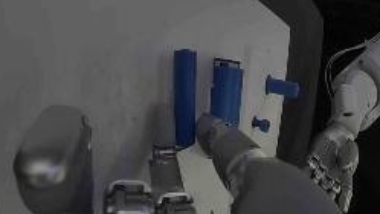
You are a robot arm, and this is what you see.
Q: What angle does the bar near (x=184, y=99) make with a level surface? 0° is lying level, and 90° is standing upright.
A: 0°.
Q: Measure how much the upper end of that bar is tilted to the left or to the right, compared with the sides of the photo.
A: 0°.
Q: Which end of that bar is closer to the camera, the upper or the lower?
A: Upper.
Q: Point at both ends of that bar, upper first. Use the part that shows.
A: (x=184, y=49) and (x=185, y=148)
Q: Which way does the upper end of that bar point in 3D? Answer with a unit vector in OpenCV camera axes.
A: x=-0.01, y=-0.99, z=-0.17
